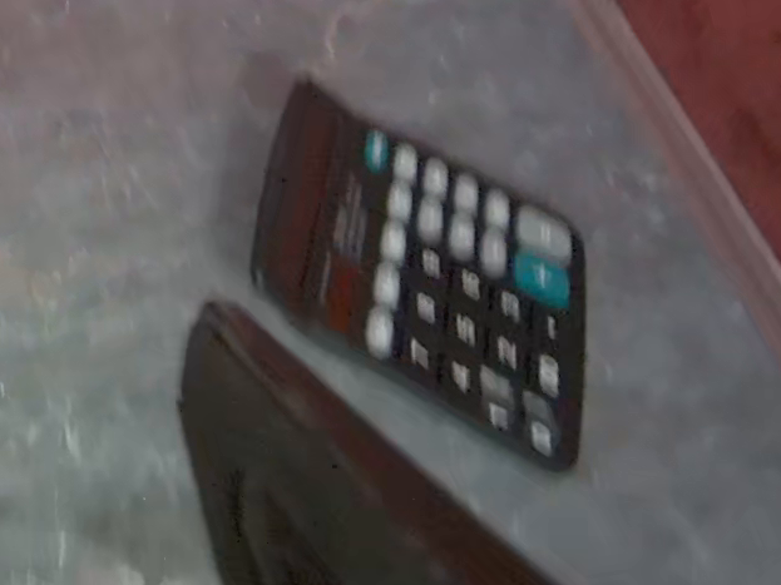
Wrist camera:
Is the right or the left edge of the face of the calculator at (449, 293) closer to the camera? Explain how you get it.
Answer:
Normal (right, down, forward): x=0.50, y=-0.28, z=-0.82
Result: left
